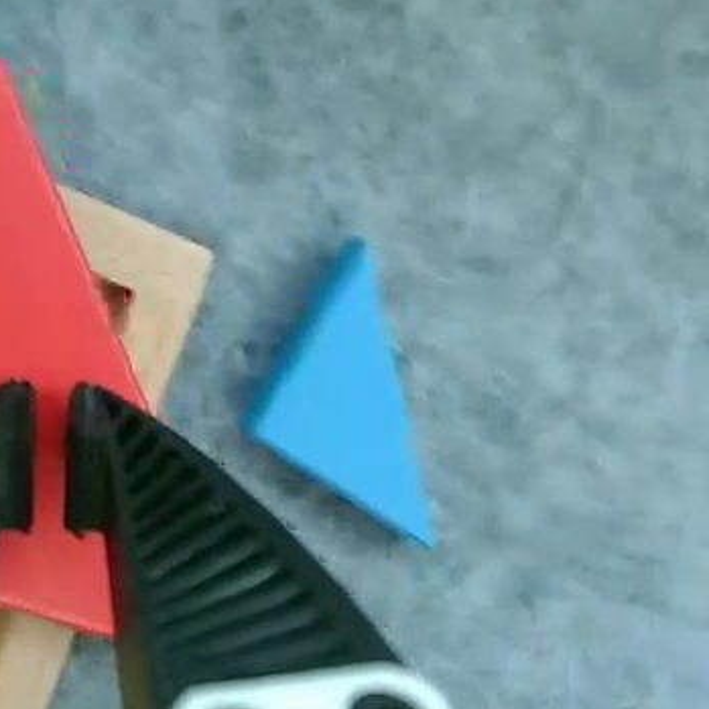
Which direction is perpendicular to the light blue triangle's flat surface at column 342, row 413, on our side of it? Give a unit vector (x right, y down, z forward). [0.41, 0.13, -0.90]
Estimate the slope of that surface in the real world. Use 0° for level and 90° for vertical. 2 degrees
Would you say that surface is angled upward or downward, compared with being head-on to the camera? down
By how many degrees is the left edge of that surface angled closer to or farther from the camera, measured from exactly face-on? 24 degrees closer
